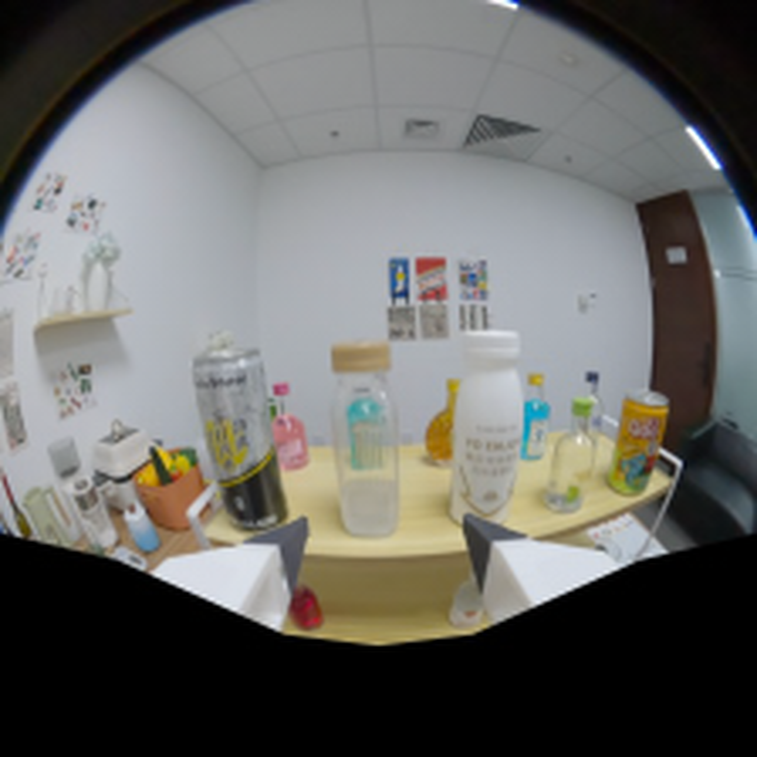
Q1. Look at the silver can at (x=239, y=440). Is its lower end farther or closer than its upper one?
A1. farther

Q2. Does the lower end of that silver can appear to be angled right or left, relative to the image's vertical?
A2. right

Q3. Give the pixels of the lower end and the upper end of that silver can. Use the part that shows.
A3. (x=265, y=528) and (x=222, y=349)

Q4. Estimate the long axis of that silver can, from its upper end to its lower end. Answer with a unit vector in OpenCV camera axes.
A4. [0.07, 0.97, 0.22]

